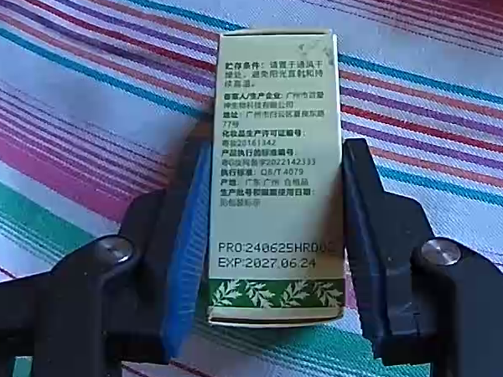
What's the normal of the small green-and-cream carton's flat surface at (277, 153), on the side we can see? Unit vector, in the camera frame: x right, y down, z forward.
(-0.10, -0.21, -0.97)
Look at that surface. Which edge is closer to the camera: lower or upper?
Lower.
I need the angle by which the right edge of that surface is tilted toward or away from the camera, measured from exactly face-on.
Toward by 4°.
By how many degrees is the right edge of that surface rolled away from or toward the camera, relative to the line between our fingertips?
Toward by 4°.
